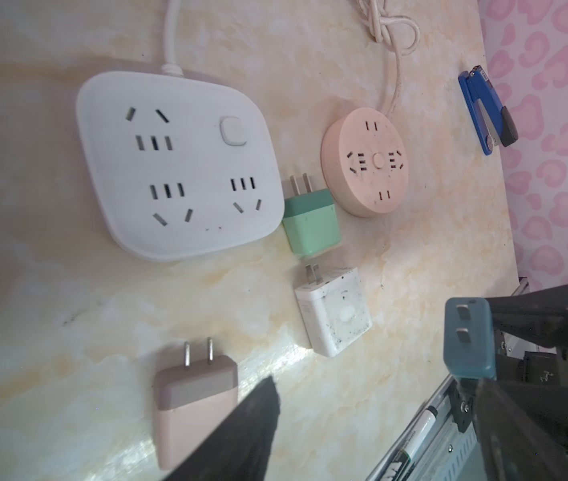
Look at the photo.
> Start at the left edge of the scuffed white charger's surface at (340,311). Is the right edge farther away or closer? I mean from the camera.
Farther away.
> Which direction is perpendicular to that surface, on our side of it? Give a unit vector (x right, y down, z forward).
x=0.43, y=-0.06, z=-0.90
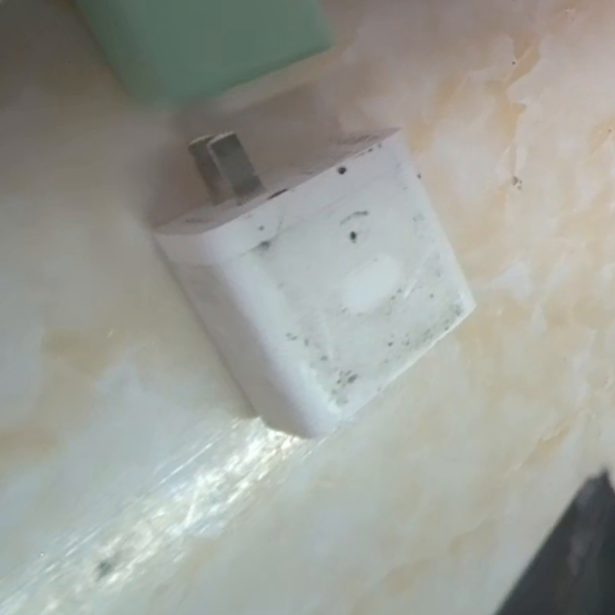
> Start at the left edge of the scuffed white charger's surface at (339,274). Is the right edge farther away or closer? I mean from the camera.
Farther away.
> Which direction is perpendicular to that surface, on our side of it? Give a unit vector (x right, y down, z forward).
x=0.45, y=0.10, z=-0.89
